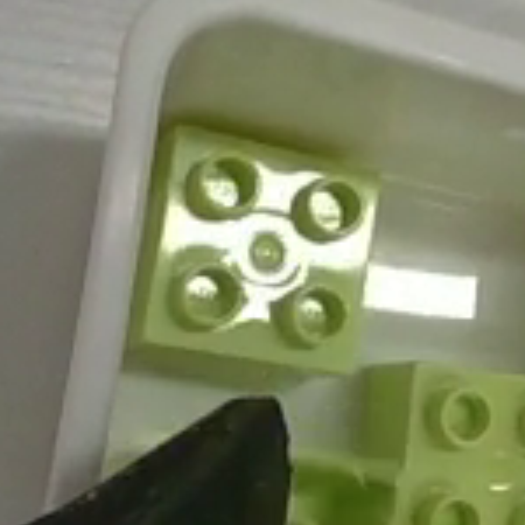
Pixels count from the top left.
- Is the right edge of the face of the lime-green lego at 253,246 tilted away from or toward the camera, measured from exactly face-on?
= away from the camera
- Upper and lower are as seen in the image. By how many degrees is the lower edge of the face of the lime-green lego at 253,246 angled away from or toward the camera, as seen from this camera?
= 6 degrees toward the camera
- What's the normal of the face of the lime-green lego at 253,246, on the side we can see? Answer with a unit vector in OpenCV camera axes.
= (0.28, -0.09, -0.95)
